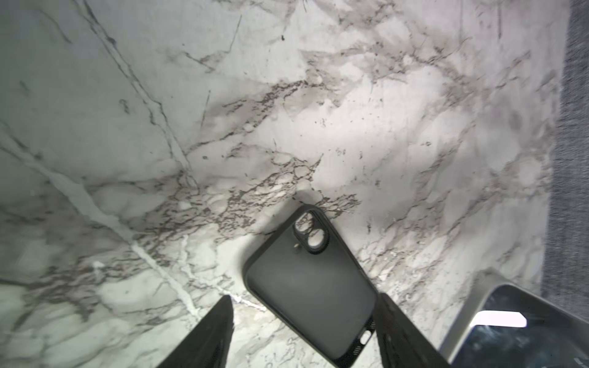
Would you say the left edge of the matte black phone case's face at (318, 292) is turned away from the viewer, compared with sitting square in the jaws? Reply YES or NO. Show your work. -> Normal (right, down, forward): x=0.43, y=0.10, z=-0.90
Line between the fingertips: x=1.00, y=0.00, z=-0.02
Result: NO
